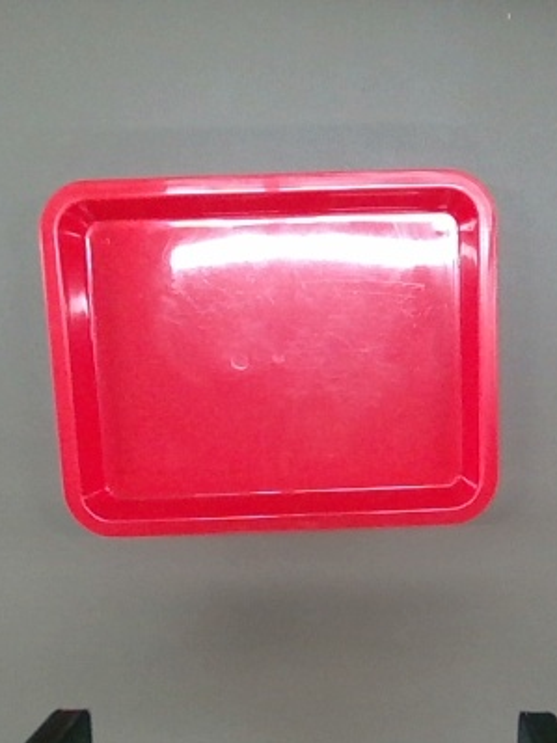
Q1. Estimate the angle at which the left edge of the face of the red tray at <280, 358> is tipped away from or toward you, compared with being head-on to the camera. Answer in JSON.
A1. {"direction": "away", "degrees": 4}

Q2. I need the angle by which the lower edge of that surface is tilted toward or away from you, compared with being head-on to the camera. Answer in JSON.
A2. {"direction": "away", "degrees": 1}

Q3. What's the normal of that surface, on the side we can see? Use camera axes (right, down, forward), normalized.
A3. x=-0.07, y=0.03, z=-1.00

